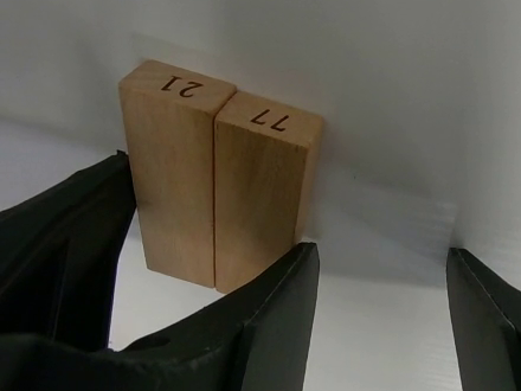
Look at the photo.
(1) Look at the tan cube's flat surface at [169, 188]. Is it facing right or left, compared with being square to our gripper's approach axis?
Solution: Left
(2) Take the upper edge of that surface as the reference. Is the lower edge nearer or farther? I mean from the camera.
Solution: Farther
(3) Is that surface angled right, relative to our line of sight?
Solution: No
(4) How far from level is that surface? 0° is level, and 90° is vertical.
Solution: 2 degrees
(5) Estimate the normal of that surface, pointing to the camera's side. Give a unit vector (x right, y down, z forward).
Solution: [-0.36, 0.62, -0.70]
